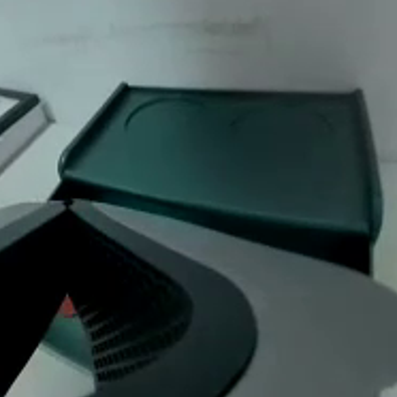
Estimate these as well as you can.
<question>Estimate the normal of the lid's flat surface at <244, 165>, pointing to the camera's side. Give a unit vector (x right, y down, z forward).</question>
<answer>(-0.07, -0.59, -0.81)</answer>
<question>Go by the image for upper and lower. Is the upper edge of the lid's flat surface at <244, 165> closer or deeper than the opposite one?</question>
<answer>deeper</answer>
